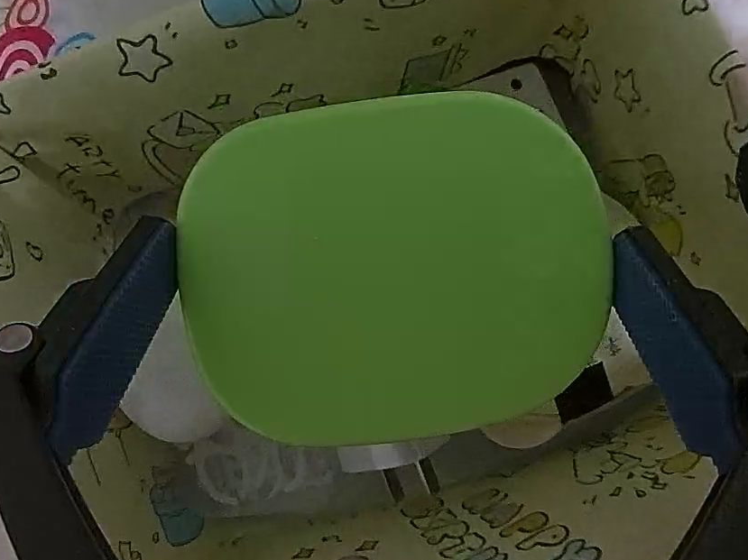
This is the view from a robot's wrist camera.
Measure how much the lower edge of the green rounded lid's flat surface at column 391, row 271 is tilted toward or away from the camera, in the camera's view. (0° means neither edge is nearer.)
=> 6 deg away
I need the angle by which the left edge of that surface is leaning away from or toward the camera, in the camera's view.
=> 0 deg
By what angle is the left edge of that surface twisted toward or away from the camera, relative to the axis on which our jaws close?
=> 1 deg away
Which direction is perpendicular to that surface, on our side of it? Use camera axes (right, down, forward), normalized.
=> x=-0.02, y=0.12, z=-0.99
